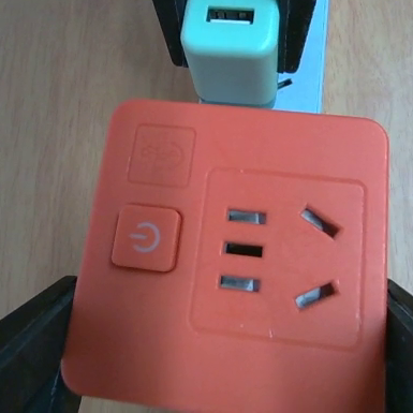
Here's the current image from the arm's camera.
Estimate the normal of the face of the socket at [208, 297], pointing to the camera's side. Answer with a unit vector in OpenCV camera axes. (-0.11, -0.12, -0.99)
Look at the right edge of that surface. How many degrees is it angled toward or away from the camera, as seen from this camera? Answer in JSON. {"direction": "toward", "degrees": 6}
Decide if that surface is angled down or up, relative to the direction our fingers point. up
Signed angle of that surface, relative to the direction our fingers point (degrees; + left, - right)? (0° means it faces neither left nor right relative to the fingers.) 4
